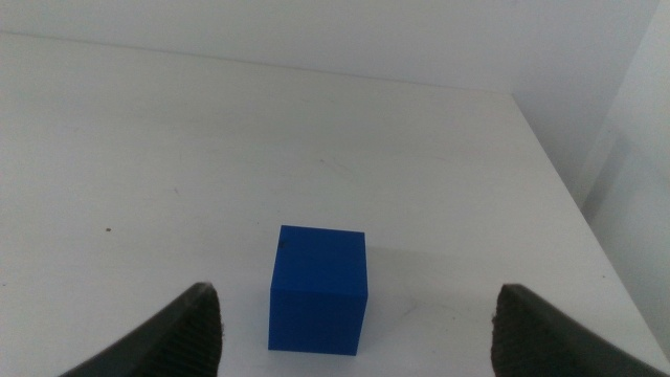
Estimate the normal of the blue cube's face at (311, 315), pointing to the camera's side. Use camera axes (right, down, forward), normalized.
x=-0.02, y=0.61, z=-0.79

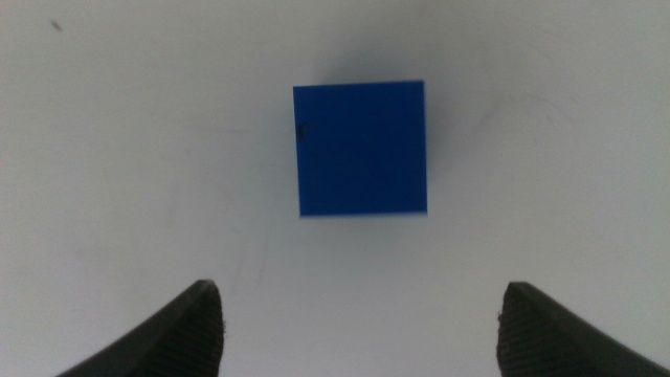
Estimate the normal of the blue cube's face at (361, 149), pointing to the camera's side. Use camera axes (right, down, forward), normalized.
x=-0.05, y=0.10, z=-0.99

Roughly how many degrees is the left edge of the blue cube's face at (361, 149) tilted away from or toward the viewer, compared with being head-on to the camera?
0°.

